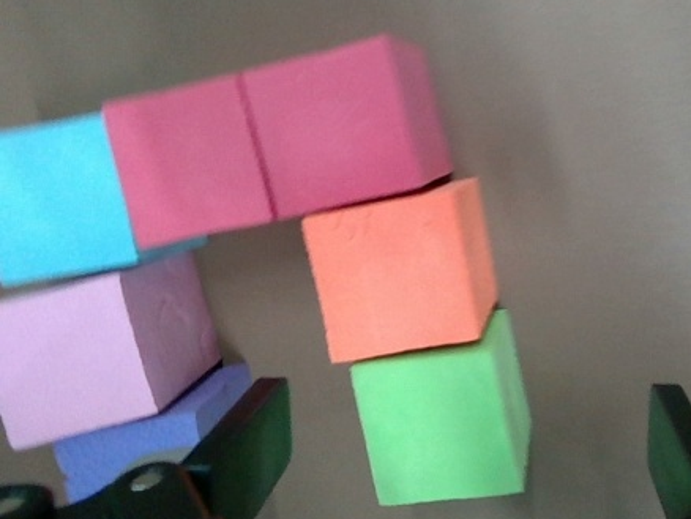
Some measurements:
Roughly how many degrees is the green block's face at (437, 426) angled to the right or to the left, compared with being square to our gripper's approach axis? left by 5°
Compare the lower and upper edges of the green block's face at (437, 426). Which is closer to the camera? upper
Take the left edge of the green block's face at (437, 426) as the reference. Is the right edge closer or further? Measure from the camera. closer
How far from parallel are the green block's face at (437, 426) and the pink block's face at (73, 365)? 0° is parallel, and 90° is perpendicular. 9°
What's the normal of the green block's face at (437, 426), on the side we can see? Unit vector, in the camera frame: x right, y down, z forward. [-0.34, 0.18, -0.92]
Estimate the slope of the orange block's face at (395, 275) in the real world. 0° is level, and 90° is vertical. 1°
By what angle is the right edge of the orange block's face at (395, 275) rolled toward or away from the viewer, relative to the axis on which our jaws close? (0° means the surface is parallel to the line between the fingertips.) toward by 4°
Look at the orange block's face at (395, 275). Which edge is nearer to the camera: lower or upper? upper
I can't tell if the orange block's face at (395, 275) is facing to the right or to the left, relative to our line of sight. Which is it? left
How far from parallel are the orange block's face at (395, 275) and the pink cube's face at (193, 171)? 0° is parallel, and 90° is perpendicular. 2°
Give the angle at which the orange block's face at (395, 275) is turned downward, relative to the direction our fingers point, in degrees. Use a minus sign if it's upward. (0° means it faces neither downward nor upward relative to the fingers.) -1
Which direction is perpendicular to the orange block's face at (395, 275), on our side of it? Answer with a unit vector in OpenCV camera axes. [-0.33, 0.20, -0.92]
